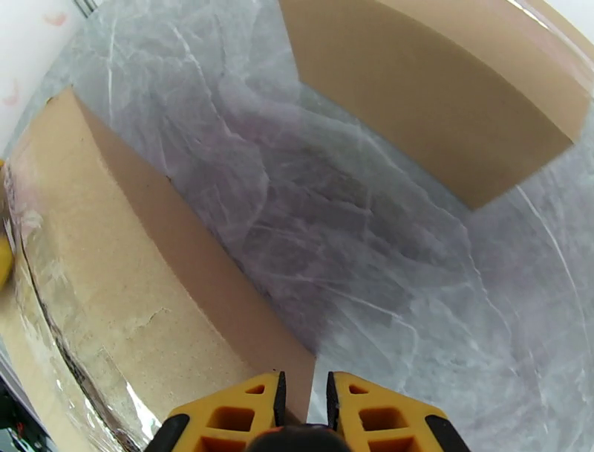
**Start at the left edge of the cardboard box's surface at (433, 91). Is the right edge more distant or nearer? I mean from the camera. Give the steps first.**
Normal (right, down, forward): x=-0.65, y=0.75, z=-0.04
Result: nearer

